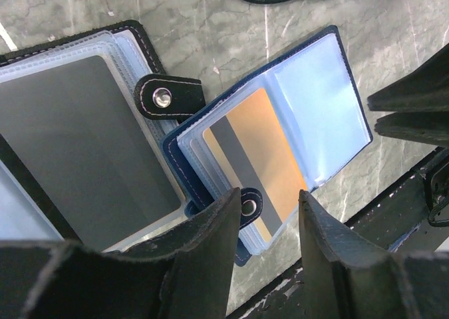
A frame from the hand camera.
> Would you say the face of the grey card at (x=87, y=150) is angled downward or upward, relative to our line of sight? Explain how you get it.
Normal (right, down, forward): x=0.39, y=0.17, z=-0.91
Result: down
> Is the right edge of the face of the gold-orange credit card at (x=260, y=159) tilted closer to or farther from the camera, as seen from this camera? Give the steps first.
Normal (right, down, forward): x=0.59, y=0.06, z=-0.80
Result: farther
